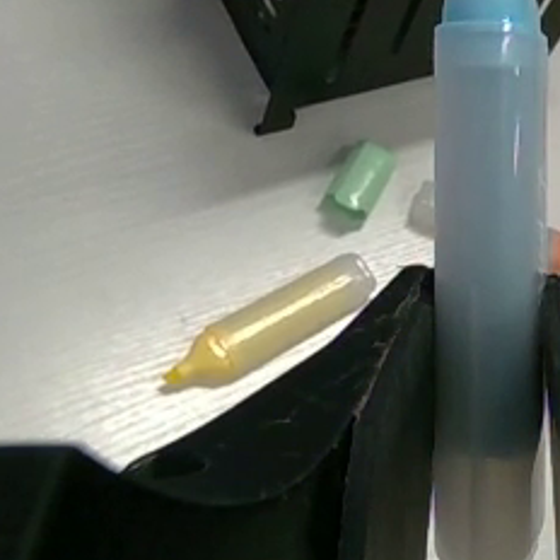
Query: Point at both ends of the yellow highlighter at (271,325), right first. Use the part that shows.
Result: (369,270) and (166,384)
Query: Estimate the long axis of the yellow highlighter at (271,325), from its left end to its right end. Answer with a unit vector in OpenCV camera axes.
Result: (0.81, -0.44, 0.39)
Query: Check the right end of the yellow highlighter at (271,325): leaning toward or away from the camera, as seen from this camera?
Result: Away.
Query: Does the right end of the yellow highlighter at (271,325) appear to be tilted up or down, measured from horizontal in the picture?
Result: Up.
